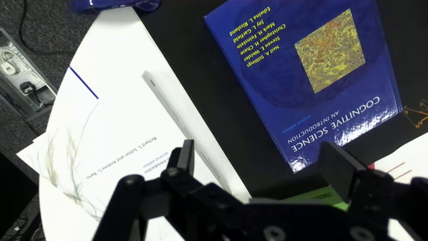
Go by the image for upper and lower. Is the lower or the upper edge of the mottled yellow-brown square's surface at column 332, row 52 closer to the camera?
The upper edge.
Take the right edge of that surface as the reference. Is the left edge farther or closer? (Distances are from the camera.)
Closer.
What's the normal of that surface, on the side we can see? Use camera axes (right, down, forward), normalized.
x=0.16, y=0.39, z=-0.91
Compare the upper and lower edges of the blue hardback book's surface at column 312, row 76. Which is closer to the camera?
The upper edge.
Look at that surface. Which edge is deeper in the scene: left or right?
The right edge.
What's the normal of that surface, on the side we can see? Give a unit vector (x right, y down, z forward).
x=0.15, y=0.39, z=-0.91
